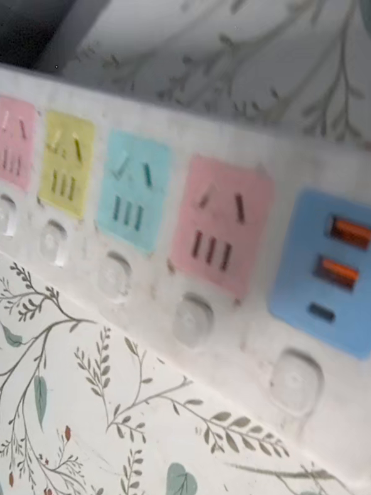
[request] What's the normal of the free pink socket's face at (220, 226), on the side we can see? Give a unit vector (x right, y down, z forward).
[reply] x=-0.66, y=-0.04, z=-0.75
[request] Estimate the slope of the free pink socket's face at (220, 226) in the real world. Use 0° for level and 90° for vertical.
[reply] 3°.
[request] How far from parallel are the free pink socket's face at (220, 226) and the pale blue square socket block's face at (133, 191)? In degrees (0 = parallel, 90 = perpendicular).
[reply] 1°.
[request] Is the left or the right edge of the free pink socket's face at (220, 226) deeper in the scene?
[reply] The left edge.
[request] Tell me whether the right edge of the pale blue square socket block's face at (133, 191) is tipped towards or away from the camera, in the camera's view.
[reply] Towards the camera.
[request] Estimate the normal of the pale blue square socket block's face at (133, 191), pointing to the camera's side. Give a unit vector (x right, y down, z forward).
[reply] x=-0.66, y=-0.05, z=-0.75
